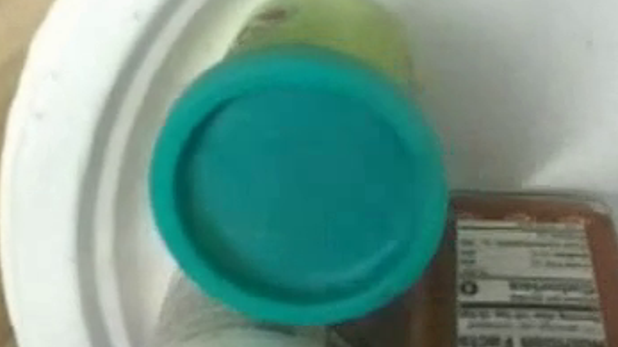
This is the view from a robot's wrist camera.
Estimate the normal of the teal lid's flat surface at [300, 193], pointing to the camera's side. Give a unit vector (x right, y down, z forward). x=-0.15, y=0.42, z=-0.90
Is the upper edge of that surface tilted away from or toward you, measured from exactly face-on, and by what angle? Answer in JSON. {"direction": "toward", "degrees": 26}
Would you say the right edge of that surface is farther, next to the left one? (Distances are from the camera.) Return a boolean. False
